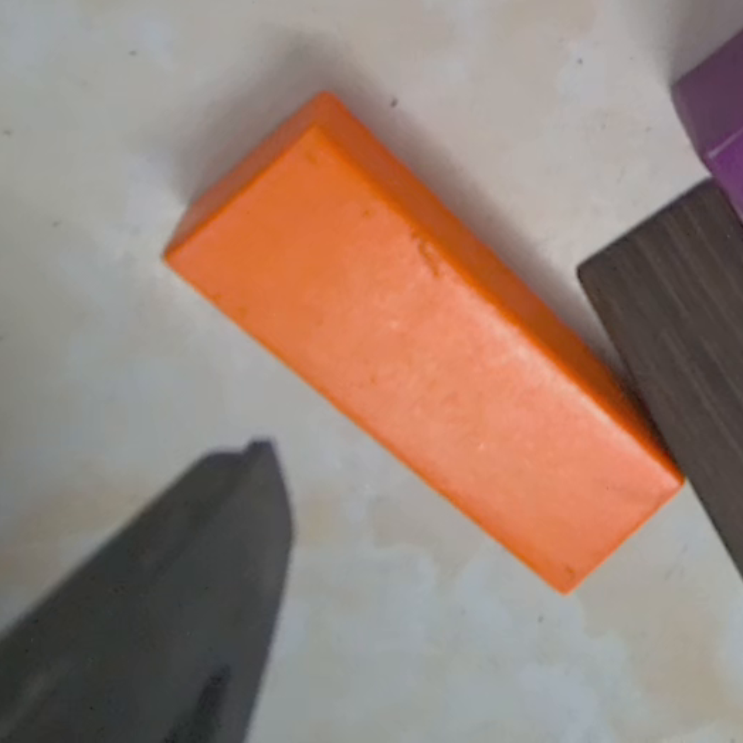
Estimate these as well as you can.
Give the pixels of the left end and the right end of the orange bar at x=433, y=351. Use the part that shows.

x=237, y=157 and x=637, y=553

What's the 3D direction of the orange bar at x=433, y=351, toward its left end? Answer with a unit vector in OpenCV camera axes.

x=-0.69, y=-0.60, z=-0.41

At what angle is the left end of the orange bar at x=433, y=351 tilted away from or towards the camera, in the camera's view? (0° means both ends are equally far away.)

towards the camera by 28°

